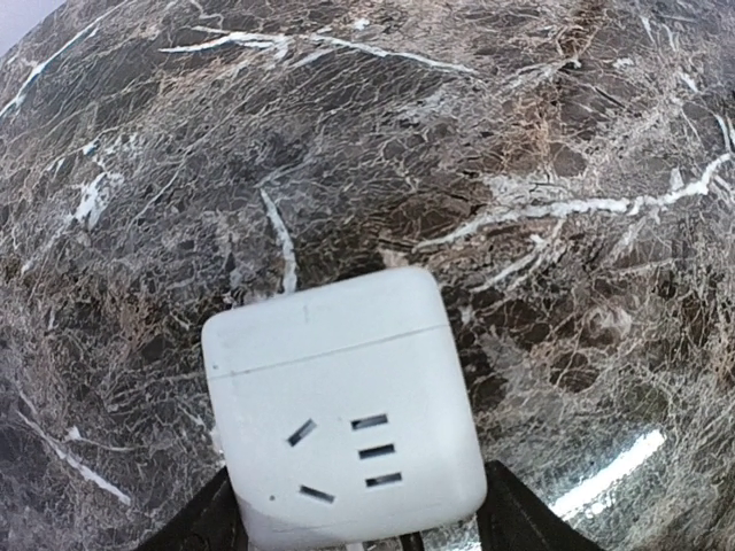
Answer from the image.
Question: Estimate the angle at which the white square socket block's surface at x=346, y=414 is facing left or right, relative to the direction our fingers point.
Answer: 6° left.

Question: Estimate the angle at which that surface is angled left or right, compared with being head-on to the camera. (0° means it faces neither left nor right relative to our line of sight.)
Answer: 8° left.

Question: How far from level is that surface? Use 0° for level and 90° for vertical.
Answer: 0°.

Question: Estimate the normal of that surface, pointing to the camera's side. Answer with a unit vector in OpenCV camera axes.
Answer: (-0.08, -0.21, -0.98)

